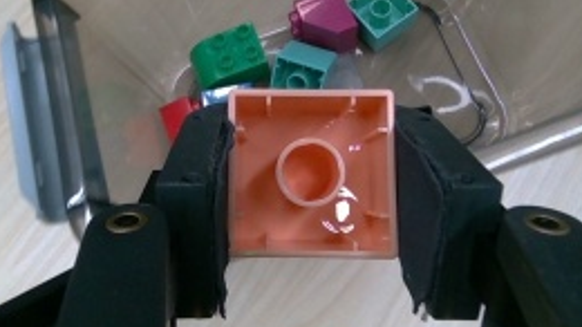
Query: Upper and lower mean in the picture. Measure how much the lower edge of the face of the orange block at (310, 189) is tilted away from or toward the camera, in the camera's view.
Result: 7 degrees toward the camera
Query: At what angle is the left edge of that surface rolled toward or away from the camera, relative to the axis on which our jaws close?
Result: 1 degree away from the camera
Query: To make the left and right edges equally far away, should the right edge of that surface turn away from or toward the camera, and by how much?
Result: Turn it 4 degrees toward the camera
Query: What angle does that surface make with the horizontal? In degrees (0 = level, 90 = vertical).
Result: 7 degrees
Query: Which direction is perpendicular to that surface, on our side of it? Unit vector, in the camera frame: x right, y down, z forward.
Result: (0.03, -0.17, -0.99)
